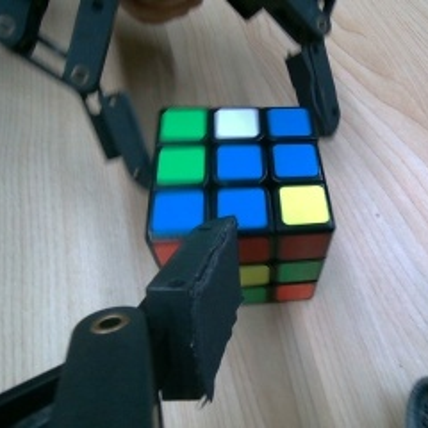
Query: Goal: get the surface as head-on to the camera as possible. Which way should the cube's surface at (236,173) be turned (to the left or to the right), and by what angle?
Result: Turn it right by 2 degrees
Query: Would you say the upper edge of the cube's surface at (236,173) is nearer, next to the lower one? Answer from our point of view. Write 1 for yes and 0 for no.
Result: 0
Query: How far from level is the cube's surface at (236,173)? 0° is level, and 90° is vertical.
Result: 1 degree
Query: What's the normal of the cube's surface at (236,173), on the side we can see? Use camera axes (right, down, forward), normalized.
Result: (-0.08, -0.54, -0.84)
